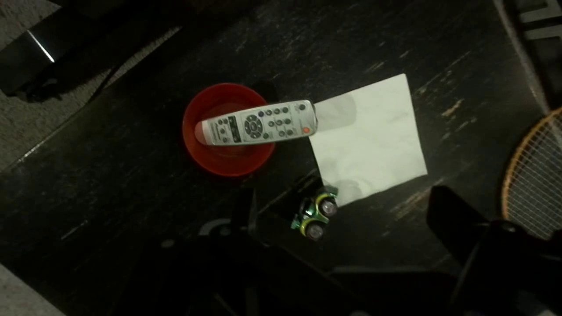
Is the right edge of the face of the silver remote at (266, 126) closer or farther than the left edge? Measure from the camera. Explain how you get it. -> Normal (right, down, forward): (-0.23, 0.32, -0.92)
Result: Closer
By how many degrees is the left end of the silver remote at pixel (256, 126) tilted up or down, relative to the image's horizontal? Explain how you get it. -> Ends: left (195, 136); right (317, 116)
Result: Down by 9 degrees
